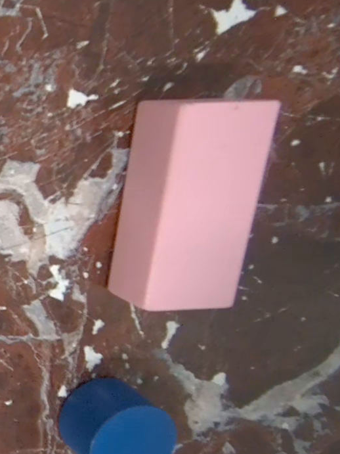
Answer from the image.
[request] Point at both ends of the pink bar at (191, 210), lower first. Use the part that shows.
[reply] (166, 315) and (217, 98)
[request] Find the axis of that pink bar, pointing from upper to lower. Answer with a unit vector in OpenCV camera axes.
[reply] x=-0.18, y=0.96, z=0.23
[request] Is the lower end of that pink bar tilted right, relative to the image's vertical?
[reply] No
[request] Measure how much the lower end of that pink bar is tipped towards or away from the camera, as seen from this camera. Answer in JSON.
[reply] {"direction": "away", "degrees": 12}
